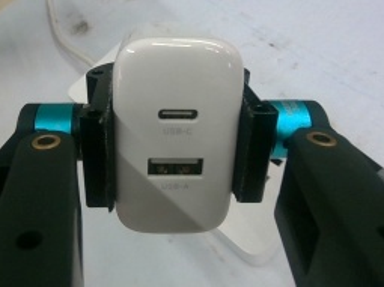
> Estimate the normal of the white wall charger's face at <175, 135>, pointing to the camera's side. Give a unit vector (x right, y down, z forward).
[0.13, 0.38, -0.92]
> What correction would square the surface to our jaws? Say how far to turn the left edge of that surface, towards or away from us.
Turn it towards us by 1°
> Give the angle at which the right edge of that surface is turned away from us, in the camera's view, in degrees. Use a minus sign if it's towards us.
5
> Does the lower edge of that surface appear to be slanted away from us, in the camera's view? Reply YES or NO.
YES
